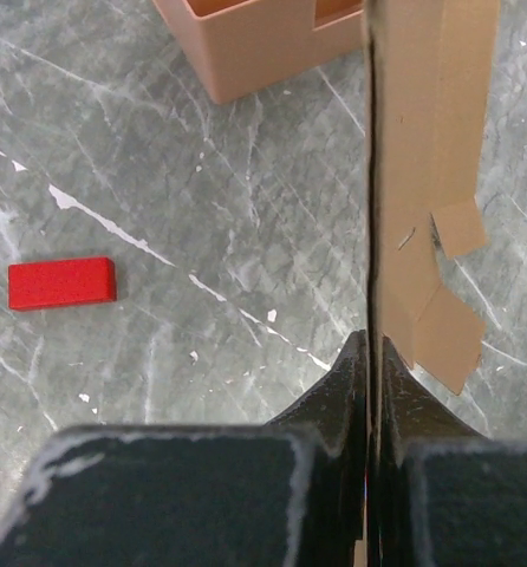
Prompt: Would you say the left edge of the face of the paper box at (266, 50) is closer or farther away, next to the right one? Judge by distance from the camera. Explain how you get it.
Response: Normal (right, down, forward): x=0.49, y=0.85, z=-0.18
Result: closer

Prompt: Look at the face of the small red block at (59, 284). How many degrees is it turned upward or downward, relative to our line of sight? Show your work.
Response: Normal (right, down, forward): x=-0.04, y=-0.17, z=-0.99
Result: 10° up

